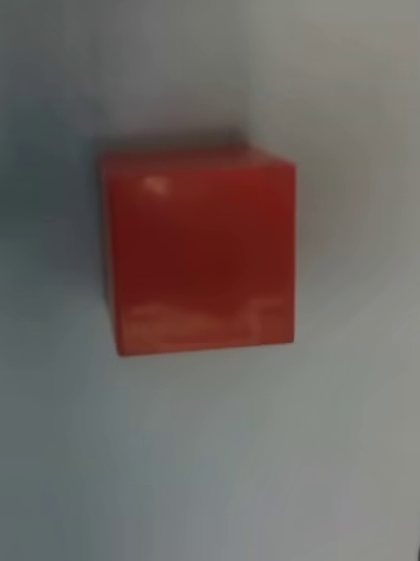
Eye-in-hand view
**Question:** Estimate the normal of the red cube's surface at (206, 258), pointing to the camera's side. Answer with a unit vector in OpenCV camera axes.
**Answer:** [0.15, 0.25, -0.96]

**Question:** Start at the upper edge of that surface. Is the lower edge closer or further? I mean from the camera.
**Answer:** Further

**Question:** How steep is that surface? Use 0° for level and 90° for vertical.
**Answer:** 1°

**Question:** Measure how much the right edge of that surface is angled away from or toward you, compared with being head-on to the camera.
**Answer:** 9° away

